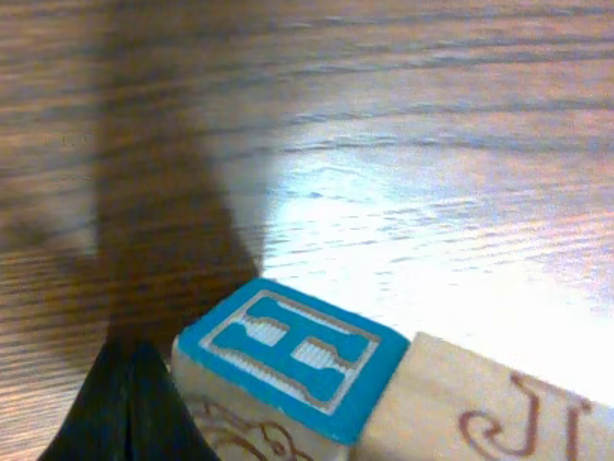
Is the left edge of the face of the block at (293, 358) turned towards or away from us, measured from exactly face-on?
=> Towards us.
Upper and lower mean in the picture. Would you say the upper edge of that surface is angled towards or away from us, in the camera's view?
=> Away from us.
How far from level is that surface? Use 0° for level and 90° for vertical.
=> 85°.
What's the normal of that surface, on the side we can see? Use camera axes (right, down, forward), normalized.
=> (0.11, -0.85, -0.51)
